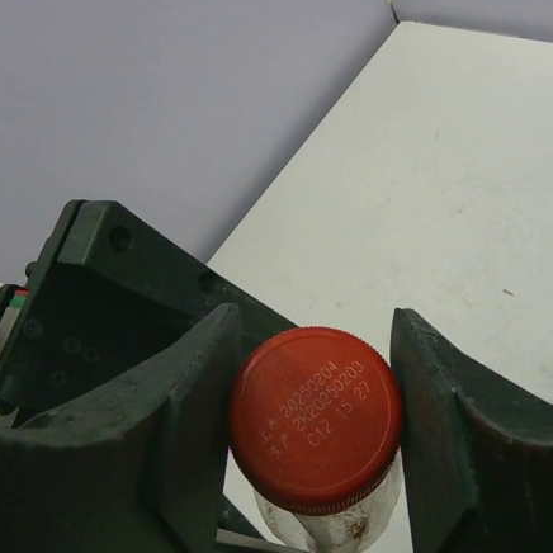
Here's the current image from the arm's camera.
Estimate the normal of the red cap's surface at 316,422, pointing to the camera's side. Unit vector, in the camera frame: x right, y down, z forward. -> (-0.11, -0.46, -0.88)
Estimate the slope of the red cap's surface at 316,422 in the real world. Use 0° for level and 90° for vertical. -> 22°.
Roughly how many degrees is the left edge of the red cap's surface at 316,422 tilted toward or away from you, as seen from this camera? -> 3° away from me.
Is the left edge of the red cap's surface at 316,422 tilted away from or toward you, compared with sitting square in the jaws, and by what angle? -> 2° away from me.
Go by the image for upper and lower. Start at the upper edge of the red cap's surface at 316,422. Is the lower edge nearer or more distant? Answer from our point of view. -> Nearer.
